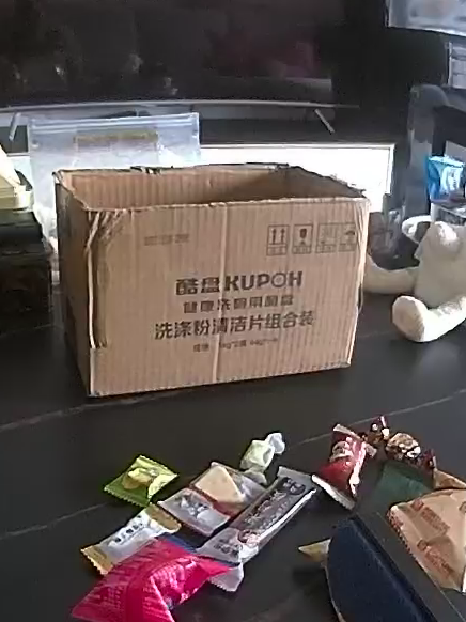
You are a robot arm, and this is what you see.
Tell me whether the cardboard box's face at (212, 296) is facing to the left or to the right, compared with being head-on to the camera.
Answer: to the right
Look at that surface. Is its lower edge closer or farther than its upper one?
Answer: farther
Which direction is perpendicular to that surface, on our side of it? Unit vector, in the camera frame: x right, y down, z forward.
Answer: (0.35, 0.41, -0.84)
